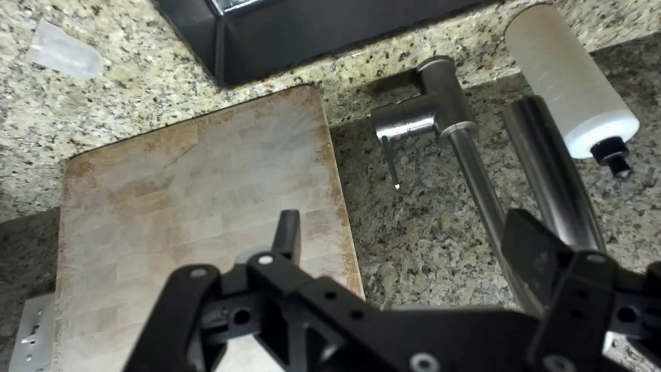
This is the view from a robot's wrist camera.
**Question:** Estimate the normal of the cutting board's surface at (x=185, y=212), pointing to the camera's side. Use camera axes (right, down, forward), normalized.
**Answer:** [-0.25, -0.30, -0.92]

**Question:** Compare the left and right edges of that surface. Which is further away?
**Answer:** Left.

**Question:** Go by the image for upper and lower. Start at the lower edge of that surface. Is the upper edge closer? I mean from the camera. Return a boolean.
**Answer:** False

